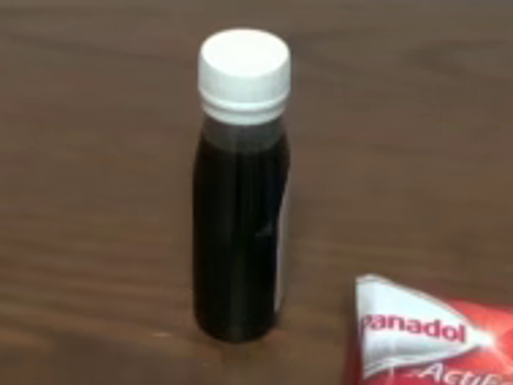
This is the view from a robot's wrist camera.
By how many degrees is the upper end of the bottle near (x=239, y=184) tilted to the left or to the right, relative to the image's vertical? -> To the right by 1°
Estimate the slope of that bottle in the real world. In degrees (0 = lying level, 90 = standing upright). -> 85°
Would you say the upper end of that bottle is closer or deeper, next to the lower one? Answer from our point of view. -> Closer
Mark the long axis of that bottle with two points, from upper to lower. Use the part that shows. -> (x=241, y=31) and (x=237, y=340)
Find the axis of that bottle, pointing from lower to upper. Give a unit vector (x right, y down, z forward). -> (0.01, -0.84, -0.54)
